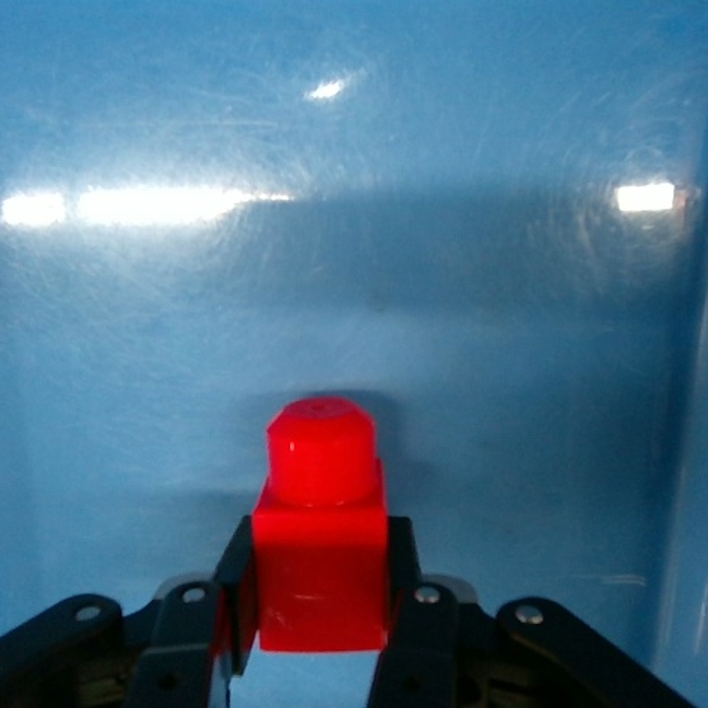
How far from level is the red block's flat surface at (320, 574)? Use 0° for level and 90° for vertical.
6°.
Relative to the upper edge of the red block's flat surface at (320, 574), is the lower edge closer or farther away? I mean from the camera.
Farther away.
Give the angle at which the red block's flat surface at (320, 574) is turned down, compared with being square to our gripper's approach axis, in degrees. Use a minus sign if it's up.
1
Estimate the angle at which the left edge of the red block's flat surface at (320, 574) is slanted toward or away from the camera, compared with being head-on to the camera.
Away from the camera by 5°.
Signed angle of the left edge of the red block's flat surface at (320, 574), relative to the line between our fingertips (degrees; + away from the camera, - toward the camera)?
1
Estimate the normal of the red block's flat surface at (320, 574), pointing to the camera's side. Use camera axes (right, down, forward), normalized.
x=-0.03, y=0.10, z=-0.99
